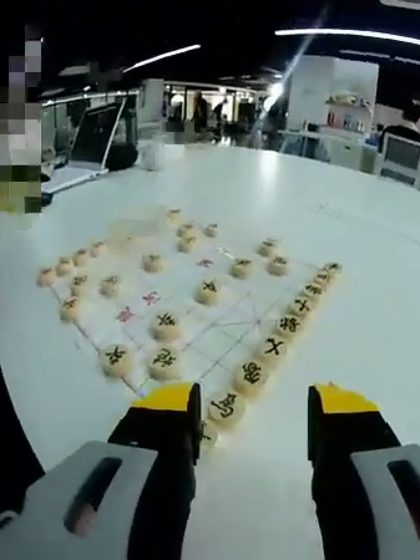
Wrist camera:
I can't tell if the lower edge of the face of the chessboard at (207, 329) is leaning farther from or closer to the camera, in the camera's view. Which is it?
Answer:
Closer.
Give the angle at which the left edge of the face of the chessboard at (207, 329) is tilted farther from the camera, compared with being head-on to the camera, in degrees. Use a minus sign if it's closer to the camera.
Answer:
3
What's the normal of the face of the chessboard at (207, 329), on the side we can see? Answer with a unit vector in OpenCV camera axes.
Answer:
(-0.03, -0.81, -0.59)
